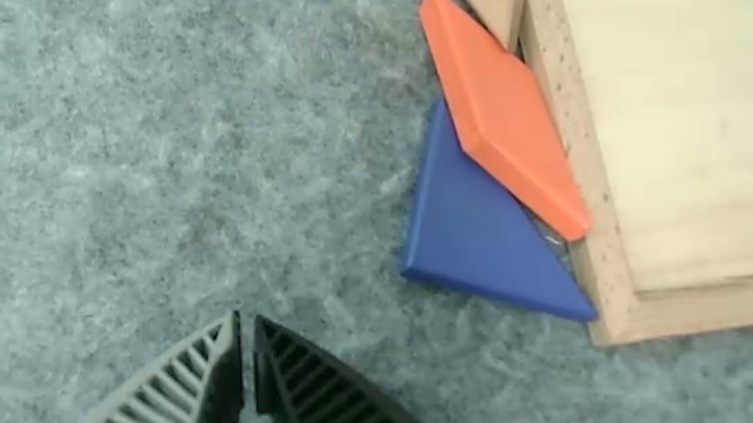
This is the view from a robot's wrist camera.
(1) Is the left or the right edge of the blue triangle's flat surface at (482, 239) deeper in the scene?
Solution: Right
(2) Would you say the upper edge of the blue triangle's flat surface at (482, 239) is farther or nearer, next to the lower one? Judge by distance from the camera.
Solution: Farther
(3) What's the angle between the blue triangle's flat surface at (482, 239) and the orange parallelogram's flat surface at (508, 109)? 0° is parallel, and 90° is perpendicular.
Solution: 25°
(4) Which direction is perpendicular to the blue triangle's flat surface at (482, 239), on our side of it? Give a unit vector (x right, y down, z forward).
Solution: x=0.26, y=-0.22, z=-0.94
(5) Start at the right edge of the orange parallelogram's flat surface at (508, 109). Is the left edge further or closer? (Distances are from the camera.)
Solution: Closer
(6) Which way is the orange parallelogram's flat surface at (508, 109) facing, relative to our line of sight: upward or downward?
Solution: Up
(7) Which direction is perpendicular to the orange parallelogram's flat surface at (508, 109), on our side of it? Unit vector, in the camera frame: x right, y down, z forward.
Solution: x=0.56, y=-0.42, z=-0.71
